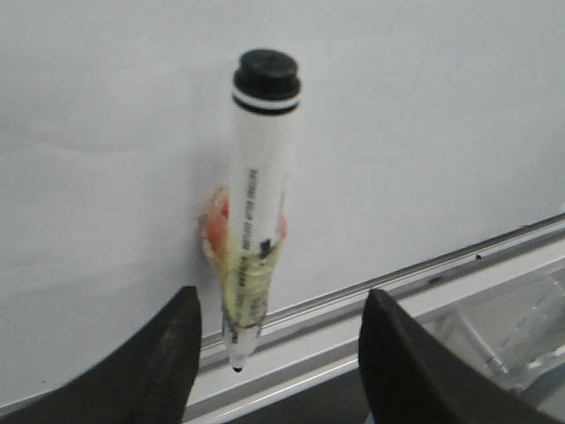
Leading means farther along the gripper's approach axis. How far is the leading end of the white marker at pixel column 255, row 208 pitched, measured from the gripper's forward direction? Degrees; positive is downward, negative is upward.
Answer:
70
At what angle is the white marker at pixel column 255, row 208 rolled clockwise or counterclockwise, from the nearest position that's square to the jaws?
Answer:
4° clockwise
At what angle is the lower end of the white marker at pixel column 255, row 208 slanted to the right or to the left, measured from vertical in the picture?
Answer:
5° to the left
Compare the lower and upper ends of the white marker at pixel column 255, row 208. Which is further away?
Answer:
the lower end
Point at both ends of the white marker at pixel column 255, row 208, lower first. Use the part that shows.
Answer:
column 240, row 371 and column 269, row 50
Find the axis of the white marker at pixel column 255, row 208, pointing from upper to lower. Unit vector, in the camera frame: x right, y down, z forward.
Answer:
x=-0.11, y=0.73, z=0.67
